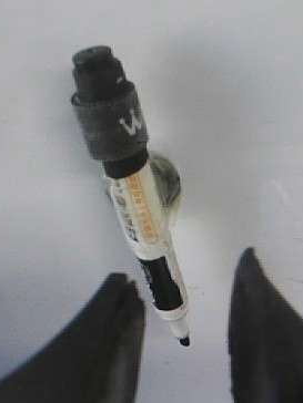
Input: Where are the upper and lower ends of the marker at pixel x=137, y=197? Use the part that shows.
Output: x=88, y=48 and x=185, y=346
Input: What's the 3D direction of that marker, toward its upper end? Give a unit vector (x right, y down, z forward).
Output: x=-0.24, y=-0.78, z=-0.57
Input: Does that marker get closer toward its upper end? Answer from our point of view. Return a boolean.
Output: True
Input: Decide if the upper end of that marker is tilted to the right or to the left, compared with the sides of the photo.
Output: To the left.
